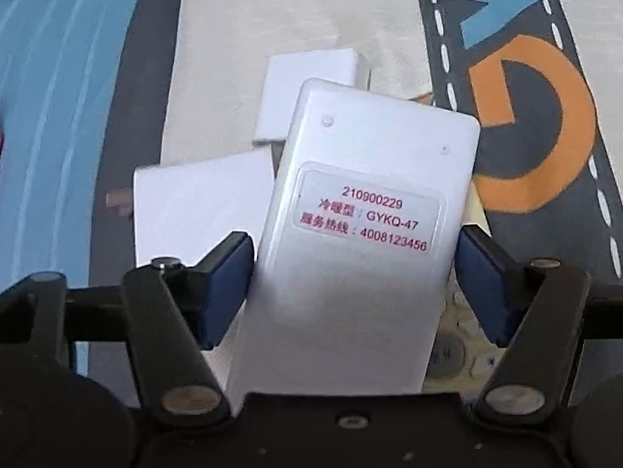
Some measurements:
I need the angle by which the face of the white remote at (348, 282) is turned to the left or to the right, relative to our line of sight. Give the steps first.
Normal (right, down, forward): x=-0.11, y=0.02, z=-0.99
Result: 3 degrees left
